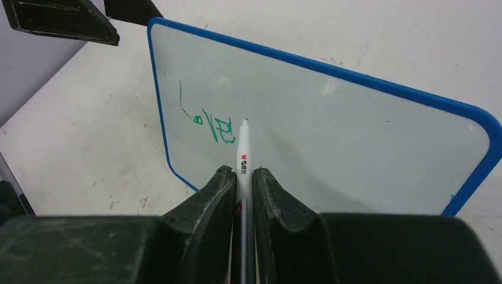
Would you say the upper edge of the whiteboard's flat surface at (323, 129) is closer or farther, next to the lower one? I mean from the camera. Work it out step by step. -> Normal (right, down, forward): (-0.63, 0.41, -0.66)
Result: Closer.
